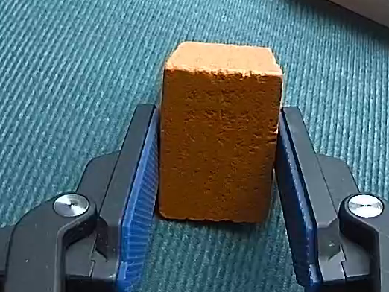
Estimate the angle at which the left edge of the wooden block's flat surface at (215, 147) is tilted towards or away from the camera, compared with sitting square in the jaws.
0°
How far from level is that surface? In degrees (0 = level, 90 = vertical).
47°
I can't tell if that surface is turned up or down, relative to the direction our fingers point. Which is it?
up
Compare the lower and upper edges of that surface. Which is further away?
the lower edge
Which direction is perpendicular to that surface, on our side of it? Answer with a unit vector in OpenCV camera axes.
x=-0.04, y=0.39, z=-0.92
